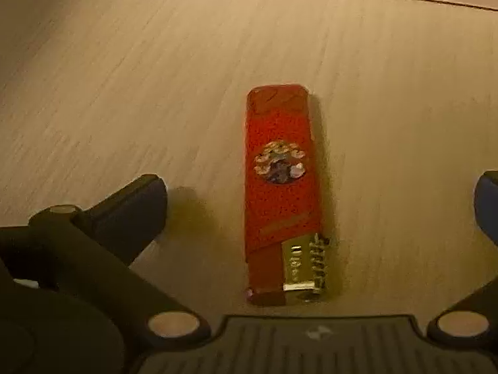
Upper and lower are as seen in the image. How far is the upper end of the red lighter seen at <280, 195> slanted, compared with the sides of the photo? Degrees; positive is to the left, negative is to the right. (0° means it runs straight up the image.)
4
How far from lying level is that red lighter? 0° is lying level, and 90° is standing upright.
1 deg.
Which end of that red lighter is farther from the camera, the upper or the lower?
Upper.
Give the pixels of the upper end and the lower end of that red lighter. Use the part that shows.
<273, 85> and <289, 304>
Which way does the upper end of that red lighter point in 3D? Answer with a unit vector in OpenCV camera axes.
(-0.01, -0.83, 0.56)
